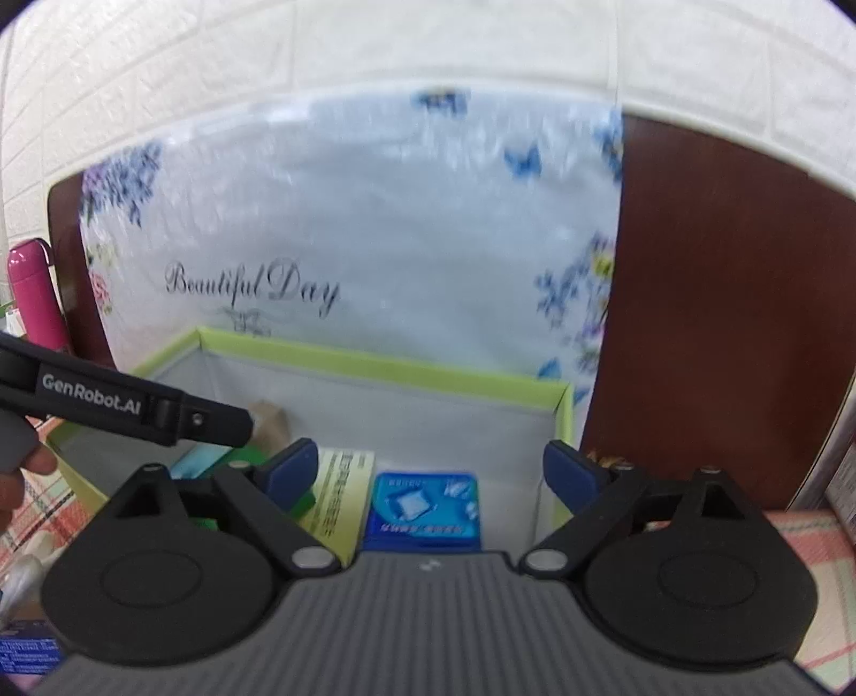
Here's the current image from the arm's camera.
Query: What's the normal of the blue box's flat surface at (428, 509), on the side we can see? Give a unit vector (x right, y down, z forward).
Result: x=0.03, y=-0.90, z=-0.44
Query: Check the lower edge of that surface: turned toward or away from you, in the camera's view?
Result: Toward.
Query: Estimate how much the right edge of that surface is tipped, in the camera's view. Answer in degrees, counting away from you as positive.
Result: 2
